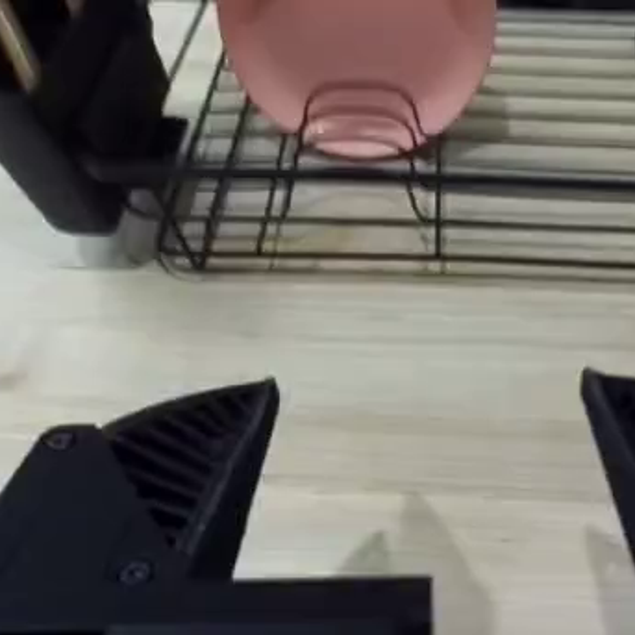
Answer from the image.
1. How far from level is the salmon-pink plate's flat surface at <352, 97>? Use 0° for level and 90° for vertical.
57°
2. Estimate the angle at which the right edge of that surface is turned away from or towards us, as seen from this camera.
5° towards
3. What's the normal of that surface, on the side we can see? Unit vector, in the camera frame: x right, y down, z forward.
[-0.14, 0.36, -0.92]
